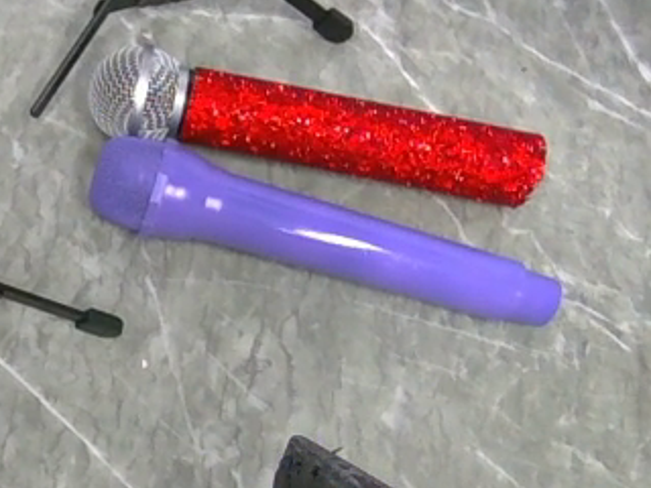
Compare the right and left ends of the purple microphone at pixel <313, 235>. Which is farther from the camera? Right.
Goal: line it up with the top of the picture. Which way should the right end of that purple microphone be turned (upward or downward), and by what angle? Turn it up by 17 degrees.
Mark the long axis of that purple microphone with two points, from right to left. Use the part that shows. <557, 308> and <95, 170>
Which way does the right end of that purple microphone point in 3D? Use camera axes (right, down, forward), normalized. [0.92, 0.30, 0.26]
